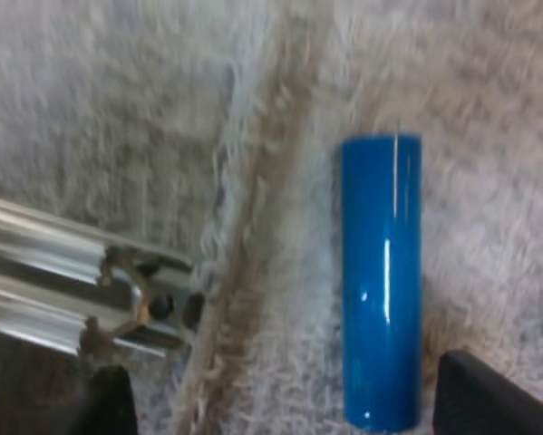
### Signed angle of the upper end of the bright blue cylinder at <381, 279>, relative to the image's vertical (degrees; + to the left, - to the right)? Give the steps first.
Ends: upper <381, 135>; lower <381, 431>
Result: 0

